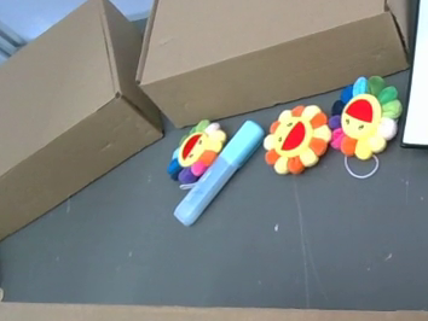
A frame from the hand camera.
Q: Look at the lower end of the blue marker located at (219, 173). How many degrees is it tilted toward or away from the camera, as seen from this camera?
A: Away from the camera by 2 degrees.
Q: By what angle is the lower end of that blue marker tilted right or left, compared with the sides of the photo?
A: Left by 39 degrees.
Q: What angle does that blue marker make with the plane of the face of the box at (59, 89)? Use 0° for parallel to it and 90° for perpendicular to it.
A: 2 degrees.
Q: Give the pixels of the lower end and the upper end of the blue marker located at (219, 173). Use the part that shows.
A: (180, 221) and (258, 125)
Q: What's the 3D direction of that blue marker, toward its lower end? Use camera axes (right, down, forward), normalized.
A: (-0.63, 0.78, 0.02)
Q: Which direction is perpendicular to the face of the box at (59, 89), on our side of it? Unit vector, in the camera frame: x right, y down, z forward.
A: (-0.58, -0.51, -0.64)
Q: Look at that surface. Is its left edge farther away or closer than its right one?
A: Farther away.
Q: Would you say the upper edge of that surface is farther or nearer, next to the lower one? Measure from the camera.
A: Farther.
